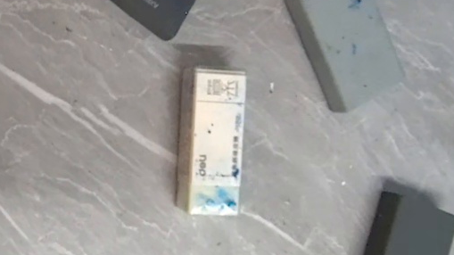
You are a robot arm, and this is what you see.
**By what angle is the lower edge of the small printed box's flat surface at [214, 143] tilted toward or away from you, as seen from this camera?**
3 degrees away from me

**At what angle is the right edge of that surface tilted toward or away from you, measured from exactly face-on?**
23 degrees away from me

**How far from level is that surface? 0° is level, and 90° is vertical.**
1 degree

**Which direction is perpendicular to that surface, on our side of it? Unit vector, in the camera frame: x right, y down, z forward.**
[0.41, 0.03, -0.91]

